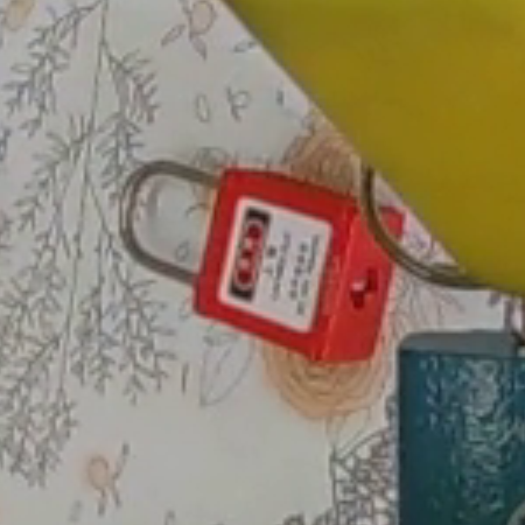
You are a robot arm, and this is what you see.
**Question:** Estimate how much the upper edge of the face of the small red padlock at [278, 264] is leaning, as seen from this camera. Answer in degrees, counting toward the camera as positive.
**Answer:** 0

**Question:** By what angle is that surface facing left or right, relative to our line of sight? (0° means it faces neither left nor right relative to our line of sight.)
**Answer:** left by 39°

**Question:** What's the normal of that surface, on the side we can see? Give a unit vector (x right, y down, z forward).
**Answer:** x=-0.64, y=-0.01, z=-0.77

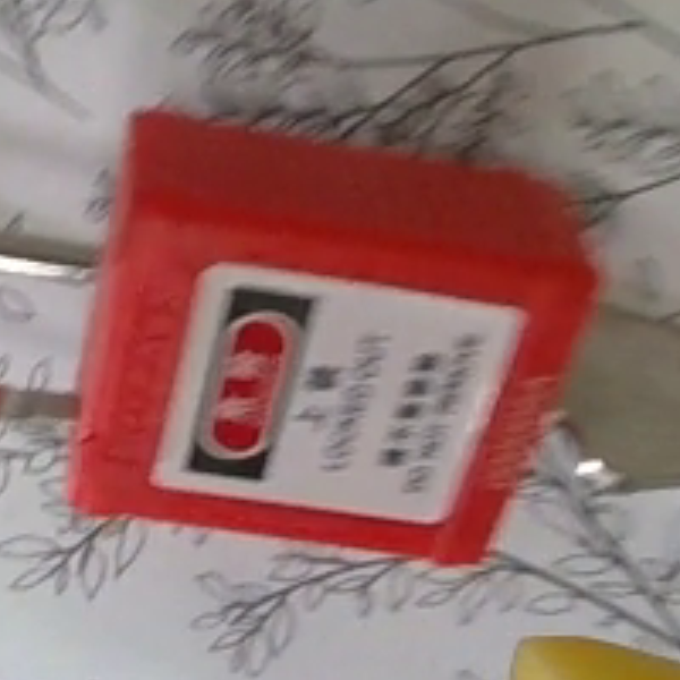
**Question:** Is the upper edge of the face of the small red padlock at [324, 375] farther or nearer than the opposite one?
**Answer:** nearer

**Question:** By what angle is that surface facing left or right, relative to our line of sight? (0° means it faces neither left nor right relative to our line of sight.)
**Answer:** right by 7°

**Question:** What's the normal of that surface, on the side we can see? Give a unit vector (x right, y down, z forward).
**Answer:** x=0.12, y=0.50, z=-0.86

